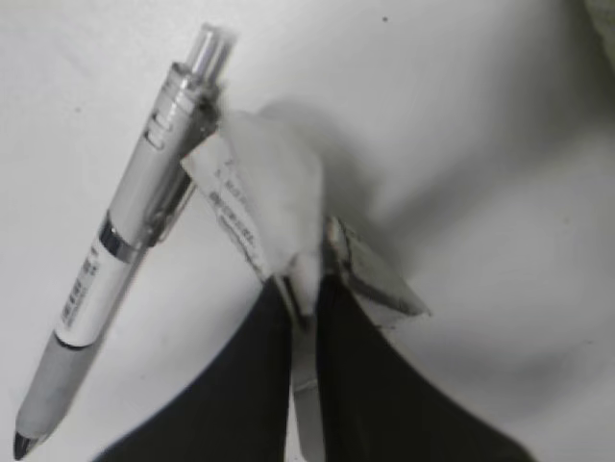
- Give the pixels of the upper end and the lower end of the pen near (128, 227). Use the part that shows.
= (220, 29) and (20, 460)
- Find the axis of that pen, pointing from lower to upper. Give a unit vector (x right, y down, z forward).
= [0.49, -0.81, -0.33]
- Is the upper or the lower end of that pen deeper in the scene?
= lower
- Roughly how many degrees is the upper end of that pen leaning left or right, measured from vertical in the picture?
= right by 25°
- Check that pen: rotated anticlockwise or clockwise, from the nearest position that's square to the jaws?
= clockwise
